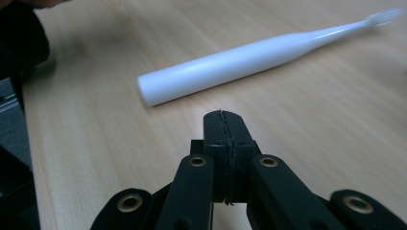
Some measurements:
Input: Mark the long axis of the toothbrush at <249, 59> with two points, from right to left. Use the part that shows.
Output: <402, 12> and <140, 92>
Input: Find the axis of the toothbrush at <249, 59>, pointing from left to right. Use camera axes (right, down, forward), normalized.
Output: x=0.94, y=-0.31, z=0.11
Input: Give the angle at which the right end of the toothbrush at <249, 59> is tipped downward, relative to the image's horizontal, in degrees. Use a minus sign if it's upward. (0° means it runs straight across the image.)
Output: -17
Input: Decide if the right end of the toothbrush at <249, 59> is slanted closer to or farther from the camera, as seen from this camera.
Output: Farther from the camera
